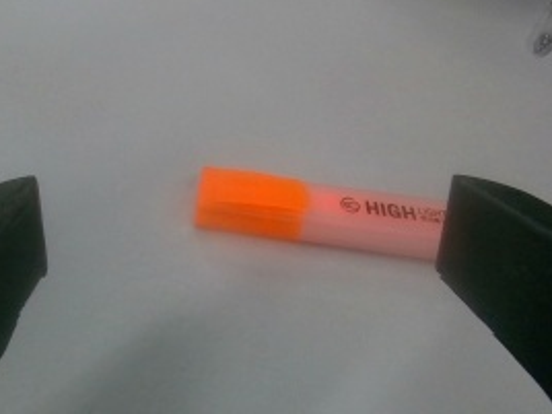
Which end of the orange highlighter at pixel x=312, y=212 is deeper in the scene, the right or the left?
right

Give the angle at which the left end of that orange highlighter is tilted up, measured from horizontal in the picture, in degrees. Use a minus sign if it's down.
9

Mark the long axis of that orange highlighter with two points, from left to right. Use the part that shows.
x=197, y=194 and x=442, y=233

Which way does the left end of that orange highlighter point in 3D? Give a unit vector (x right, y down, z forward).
(-0.97, -0.15, -0.18)

